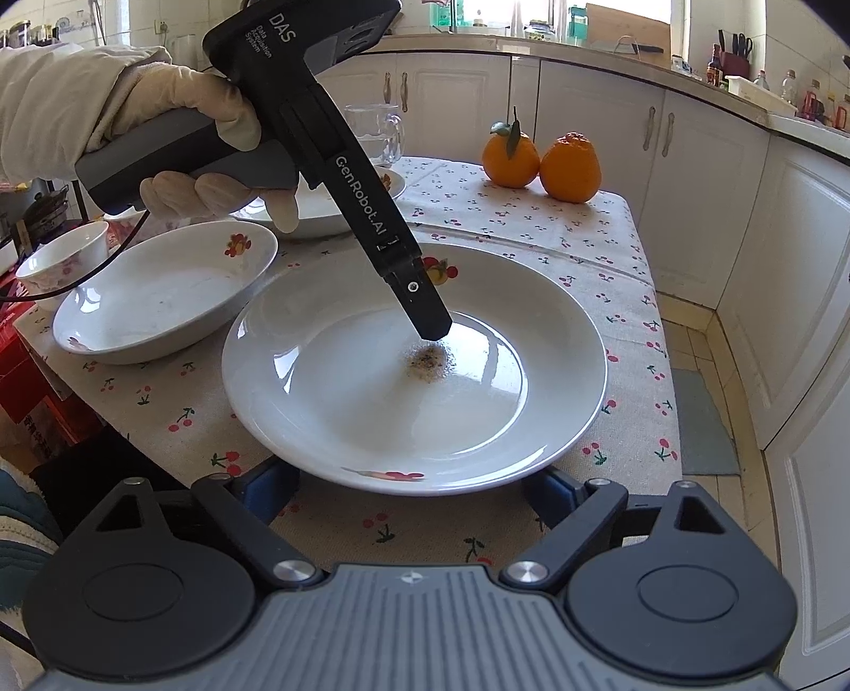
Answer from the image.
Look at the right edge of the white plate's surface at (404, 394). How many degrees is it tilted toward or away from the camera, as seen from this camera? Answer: 0°
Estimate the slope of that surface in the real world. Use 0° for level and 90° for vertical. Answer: 3°
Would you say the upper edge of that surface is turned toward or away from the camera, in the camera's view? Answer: away from the camera
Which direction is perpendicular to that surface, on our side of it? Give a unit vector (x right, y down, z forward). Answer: (0.04, -0.74, -0.67)
